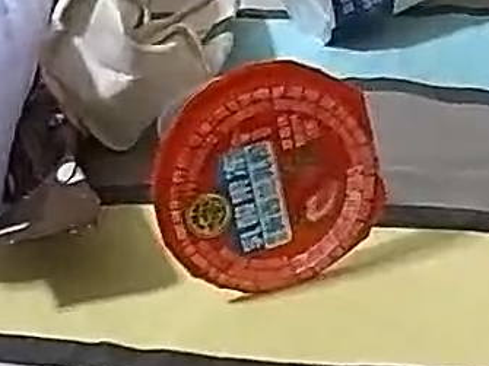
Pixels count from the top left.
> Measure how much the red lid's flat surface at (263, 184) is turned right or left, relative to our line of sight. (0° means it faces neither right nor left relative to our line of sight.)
21° right
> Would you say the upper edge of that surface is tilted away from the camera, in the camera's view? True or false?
false
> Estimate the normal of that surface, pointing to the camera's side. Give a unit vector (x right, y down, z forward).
[0.32, 0.30, -0.90]
